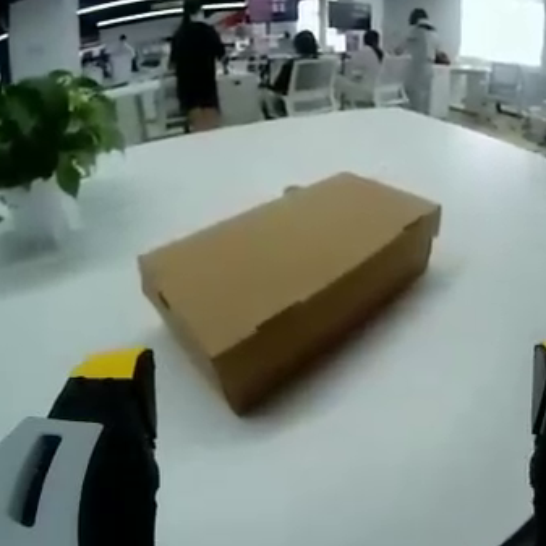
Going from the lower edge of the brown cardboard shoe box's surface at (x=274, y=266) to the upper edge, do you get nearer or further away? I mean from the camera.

Further away.

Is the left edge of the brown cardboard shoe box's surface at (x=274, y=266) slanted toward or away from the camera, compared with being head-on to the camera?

Away.

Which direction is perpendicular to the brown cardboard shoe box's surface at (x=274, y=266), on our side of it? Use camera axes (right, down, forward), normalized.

[-0.09, -0.78, -0.62]

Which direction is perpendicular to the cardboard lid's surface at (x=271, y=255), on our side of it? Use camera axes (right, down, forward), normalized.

[-0.10, -0.78, -0.62]

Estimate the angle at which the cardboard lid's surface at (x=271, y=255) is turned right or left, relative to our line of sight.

9° left.

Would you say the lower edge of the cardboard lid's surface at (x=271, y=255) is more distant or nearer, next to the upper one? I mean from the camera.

Nearer.

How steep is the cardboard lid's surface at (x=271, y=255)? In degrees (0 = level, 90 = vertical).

1°.

